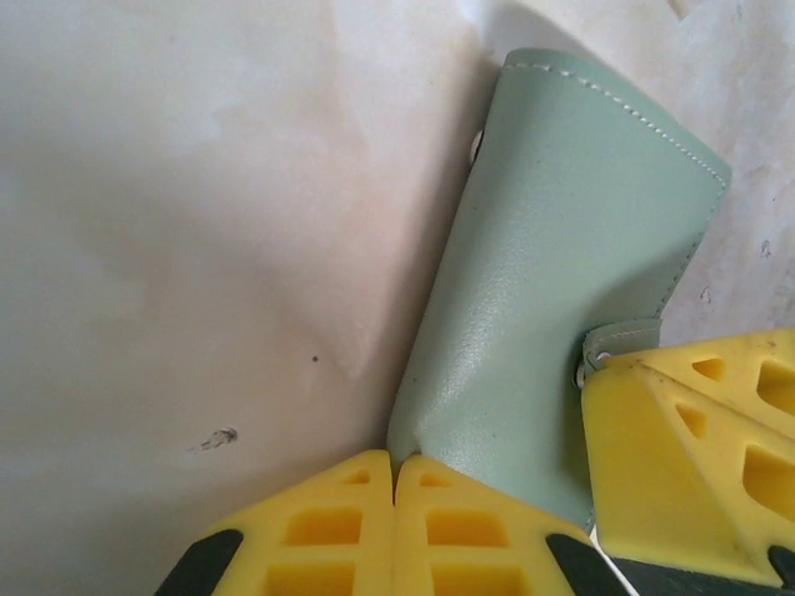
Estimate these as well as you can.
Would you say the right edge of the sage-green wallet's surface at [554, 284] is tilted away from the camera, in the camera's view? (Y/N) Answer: Y
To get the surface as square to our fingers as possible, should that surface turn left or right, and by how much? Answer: Turn it 26° left
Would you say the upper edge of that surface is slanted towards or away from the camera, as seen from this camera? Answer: Towards the camera
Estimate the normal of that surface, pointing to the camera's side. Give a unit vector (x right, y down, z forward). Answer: [0.44, 0.32, -0.84]
